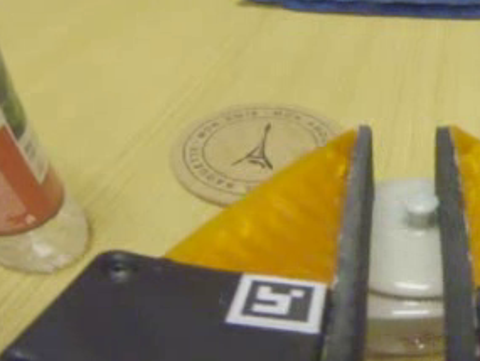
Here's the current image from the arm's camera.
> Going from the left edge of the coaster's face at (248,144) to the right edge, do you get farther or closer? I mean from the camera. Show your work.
Normal (right, down, forward): (-0.15, -0.72, -0.68)
Result: closer
